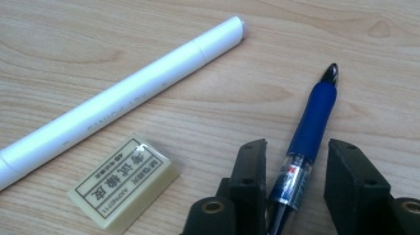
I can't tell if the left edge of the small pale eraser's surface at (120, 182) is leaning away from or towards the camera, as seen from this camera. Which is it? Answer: away
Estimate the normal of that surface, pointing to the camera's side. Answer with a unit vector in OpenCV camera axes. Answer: (-0.14, -0.53, -0.84)
